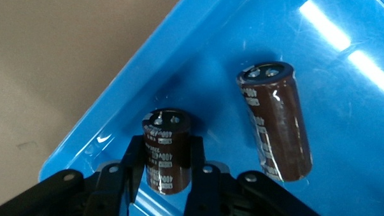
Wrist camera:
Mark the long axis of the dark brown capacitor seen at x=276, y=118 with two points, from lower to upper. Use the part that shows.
x=292, y=180 and x=261, y=63

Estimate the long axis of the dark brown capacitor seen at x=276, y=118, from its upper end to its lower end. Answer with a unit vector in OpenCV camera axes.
x=0.31, y=0.87, z=0.38

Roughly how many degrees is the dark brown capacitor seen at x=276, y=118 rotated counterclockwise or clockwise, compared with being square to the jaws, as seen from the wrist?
18° CCW.

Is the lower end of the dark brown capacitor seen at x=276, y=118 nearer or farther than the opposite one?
Farther.

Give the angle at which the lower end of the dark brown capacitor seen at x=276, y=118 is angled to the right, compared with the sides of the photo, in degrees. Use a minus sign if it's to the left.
15

